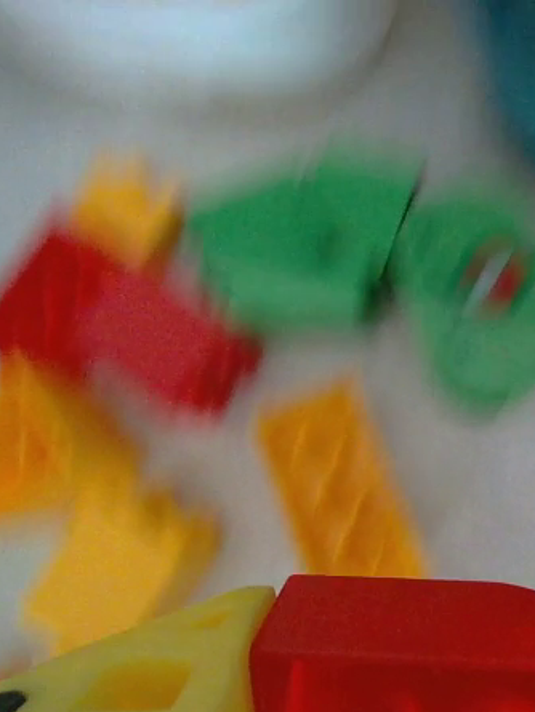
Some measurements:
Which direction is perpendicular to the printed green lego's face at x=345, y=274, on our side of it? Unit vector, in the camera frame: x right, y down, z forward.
[-0.30, -0.20, -0.93]
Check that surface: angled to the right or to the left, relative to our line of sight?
left
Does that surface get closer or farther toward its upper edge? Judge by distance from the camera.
farther
